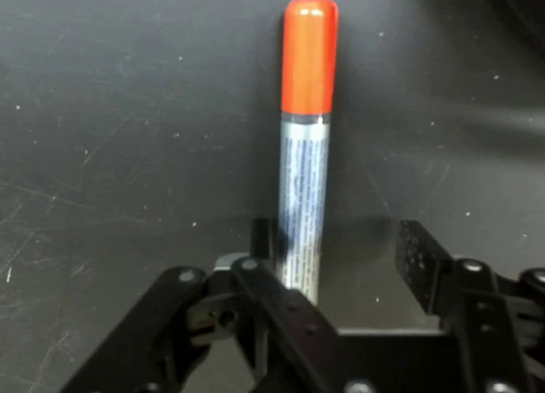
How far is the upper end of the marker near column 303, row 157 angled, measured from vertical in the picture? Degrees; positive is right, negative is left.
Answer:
3
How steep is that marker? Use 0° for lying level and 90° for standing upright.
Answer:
0 degrees
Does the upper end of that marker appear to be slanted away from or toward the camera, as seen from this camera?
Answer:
toward
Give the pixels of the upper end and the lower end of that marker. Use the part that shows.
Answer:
column 312, row 0 and column 296, row 301
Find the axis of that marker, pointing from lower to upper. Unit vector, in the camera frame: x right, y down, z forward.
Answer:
(0.02, -0.91, -0.40)
